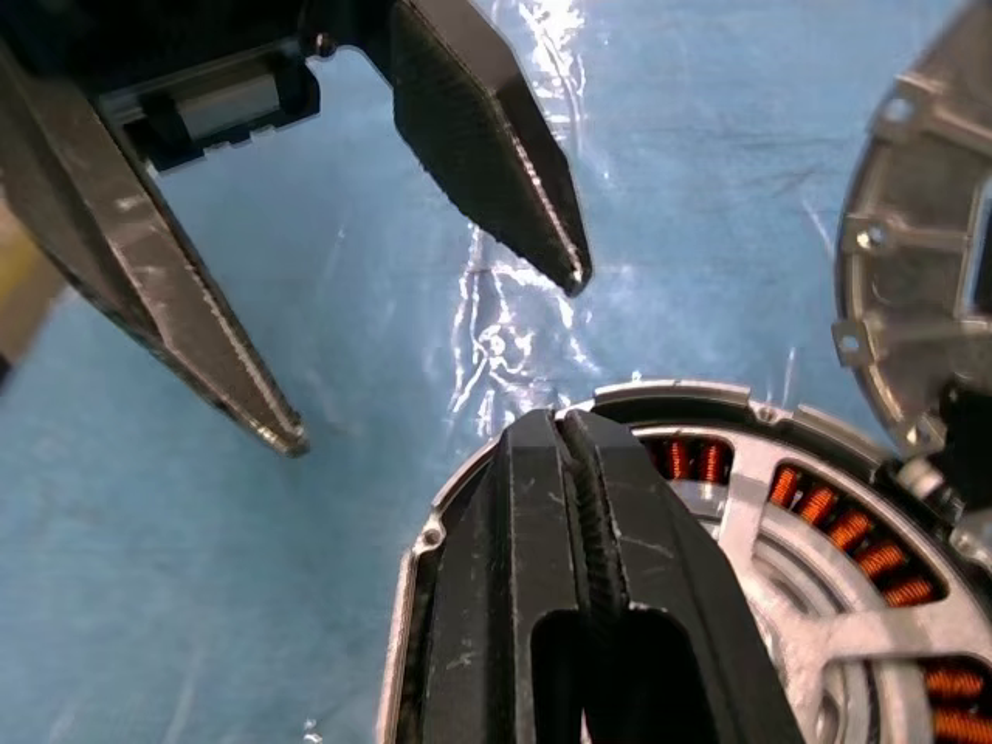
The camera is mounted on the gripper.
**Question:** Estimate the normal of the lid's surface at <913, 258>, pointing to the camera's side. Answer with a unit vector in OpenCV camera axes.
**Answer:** (-0.62, 0.31, -0.72)

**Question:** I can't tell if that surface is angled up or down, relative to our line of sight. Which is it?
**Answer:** down

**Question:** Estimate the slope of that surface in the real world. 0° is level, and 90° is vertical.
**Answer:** 65°

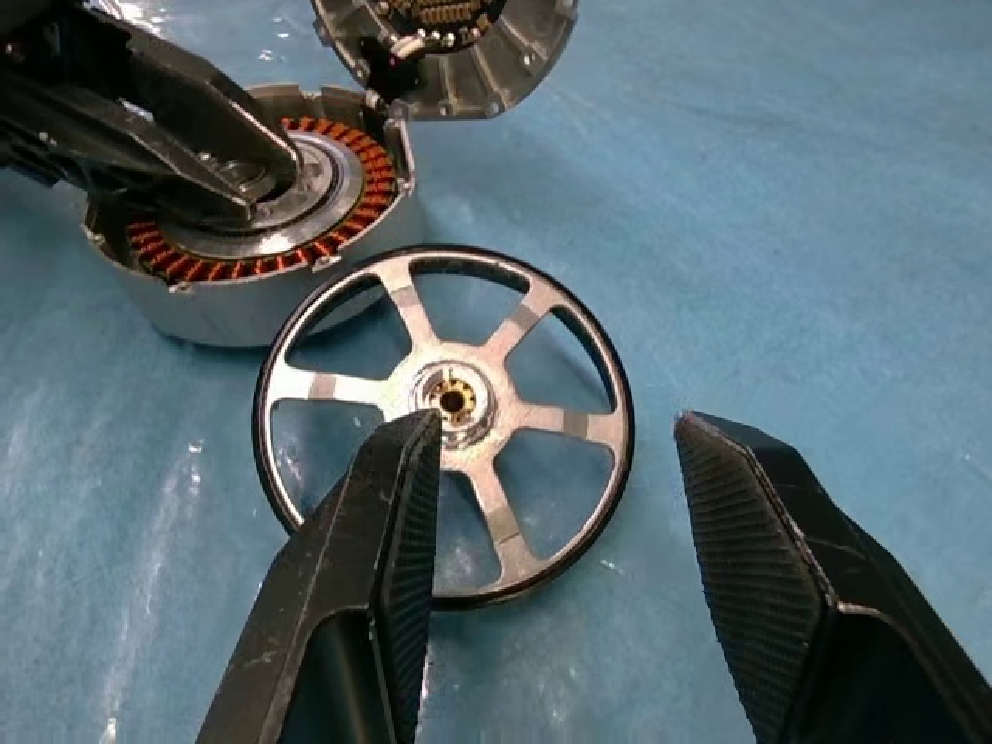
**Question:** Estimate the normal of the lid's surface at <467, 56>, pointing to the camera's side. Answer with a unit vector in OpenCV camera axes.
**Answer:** (-0.21, 0.37, -0.91)

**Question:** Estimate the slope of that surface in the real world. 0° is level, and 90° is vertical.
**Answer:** 58°

